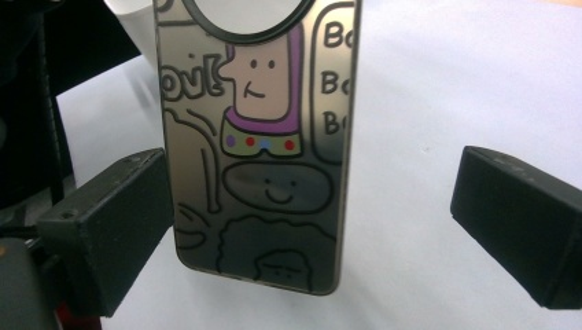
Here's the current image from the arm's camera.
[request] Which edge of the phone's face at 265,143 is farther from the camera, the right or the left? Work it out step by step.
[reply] Normal (right, down, forward): (-0.26, 0.22, -0.94)
Result: Left
